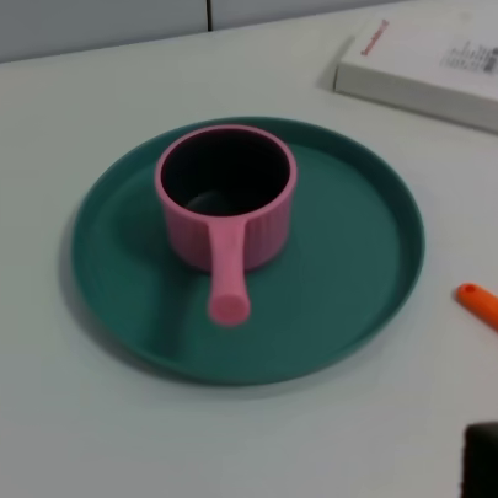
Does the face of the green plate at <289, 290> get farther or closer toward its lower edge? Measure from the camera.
Closer.
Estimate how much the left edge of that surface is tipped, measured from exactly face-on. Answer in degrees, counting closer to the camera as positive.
3
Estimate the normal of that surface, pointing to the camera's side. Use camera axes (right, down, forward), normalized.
(0.00, -0.66, -0.75)
